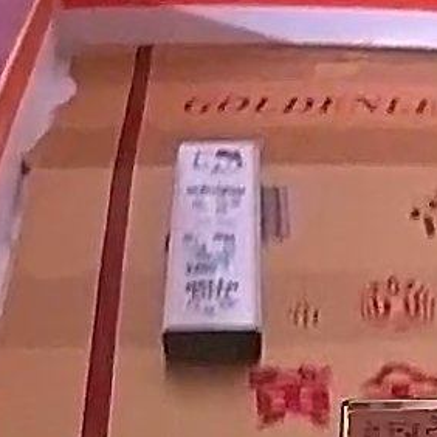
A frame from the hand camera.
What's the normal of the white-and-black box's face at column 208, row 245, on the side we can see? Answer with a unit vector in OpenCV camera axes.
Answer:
x=-0.02, y=-0.76, z=-0.65
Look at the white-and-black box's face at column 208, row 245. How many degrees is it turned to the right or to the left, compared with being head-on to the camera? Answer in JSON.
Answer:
{"direction": "left", "degrees": 3}
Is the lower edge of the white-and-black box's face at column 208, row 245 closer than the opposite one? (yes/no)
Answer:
Yes
